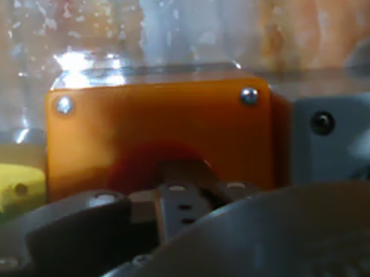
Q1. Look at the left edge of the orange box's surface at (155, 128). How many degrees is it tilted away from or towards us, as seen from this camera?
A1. 4 degrees towards us

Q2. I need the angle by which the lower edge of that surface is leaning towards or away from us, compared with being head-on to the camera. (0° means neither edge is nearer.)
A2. 4 degrees away from us

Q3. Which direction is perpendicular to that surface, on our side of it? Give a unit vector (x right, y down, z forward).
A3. (0.11, 0.09, -0.99)

